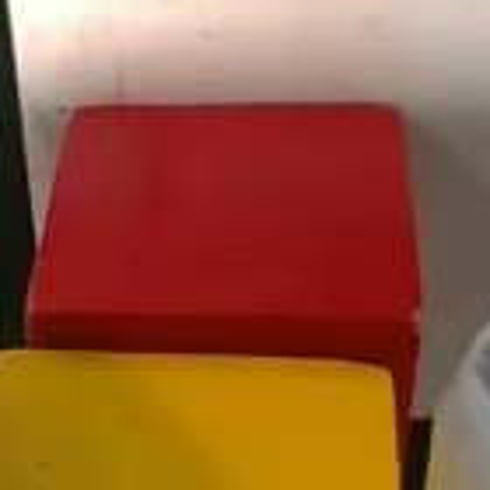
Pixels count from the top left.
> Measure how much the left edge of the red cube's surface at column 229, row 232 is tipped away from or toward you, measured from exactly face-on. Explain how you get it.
Normal (right, down, forward): x=0.00, y=-0.83, z=-0.55
Result: 1 deg away from me
